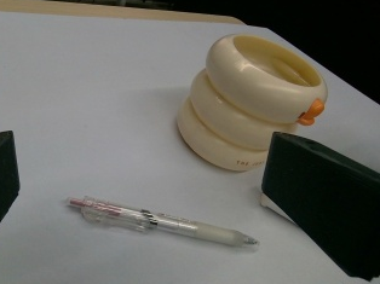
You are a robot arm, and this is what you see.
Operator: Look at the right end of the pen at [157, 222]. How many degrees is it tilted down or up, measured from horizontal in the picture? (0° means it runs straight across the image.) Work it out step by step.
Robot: Ends: right [258, 241]; left [66, 205]
Result: 11 degrees down
